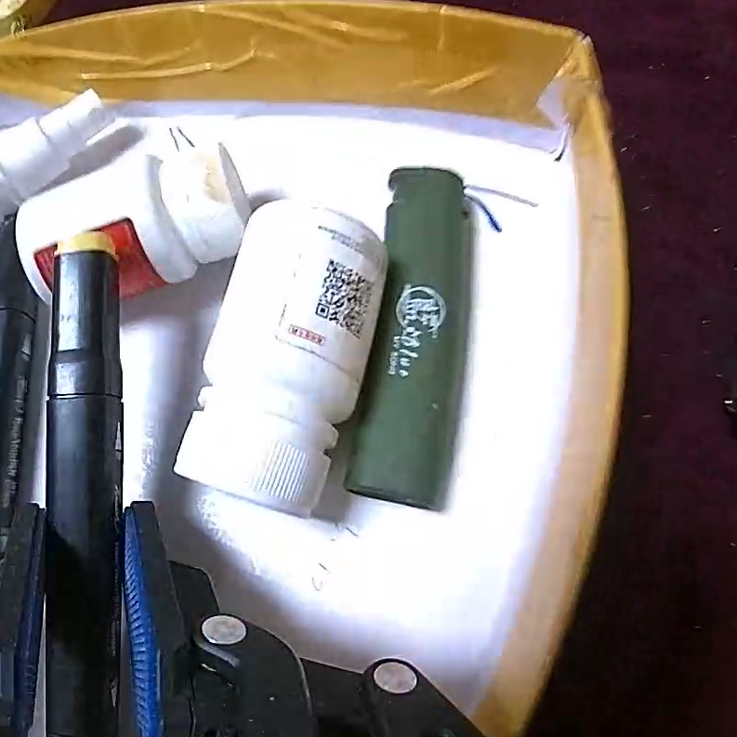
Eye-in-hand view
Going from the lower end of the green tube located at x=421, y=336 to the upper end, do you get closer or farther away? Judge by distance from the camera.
farther away
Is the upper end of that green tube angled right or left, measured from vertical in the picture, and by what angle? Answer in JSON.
{"direction": "right", "degrees": 7}
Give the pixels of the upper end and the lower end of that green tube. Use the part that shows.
x=431, y=167 and x=391, y=502
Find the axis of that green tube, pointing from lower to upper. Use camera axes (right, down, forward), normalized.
[0.17, -0.93, 0.32]
